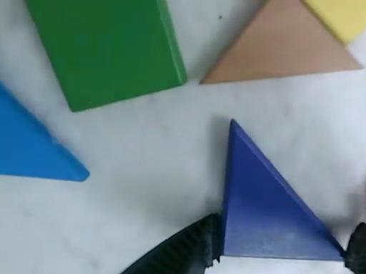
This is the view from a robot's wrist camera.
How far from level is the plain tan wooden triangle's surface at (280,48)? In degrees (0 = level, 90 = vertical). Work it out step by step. Normal (right, down, forward): x=-0.05, y=0.28, z=-0.96
Up: x=-0.04, y=0.26, z=-0.97
Result: 2 degrees
